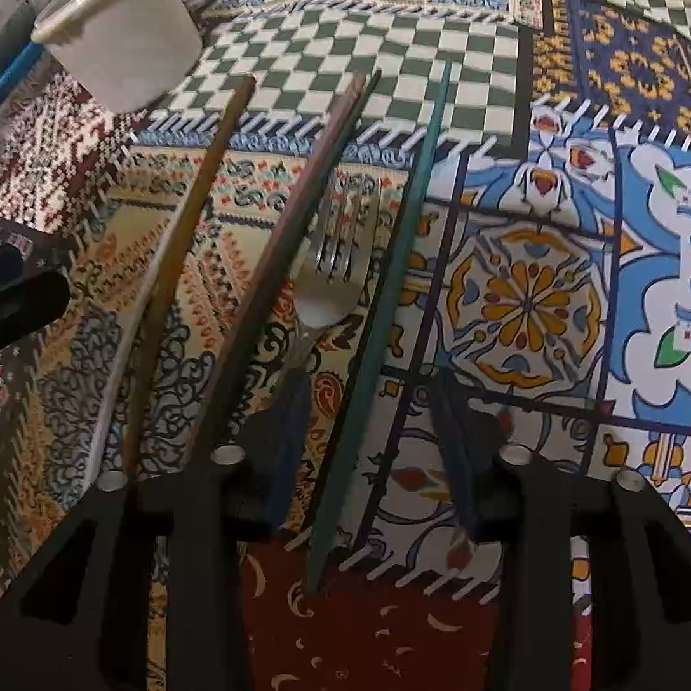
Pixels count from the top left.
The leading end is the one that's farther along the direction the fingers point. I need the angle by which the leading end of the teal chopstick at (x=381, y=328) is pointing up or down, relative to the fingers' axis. 59 deg up
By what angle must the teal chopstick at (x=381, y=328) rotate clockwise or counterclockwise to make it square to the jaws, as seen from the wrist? Turn it 18 deg counterclockwise
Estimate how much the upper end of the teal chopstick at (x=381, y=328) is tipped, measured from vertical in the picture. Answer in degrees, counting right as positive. 15
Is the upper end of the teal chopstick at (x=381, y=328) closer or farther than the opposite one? Farther
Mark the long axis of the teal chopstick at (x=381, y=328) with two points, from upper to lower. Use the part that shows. (x=449, y=62) and (x=304, y=589)
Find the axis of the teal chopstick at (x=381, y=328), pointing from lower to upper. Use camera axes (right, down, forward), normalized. (0.28, -0.95, 0.11)
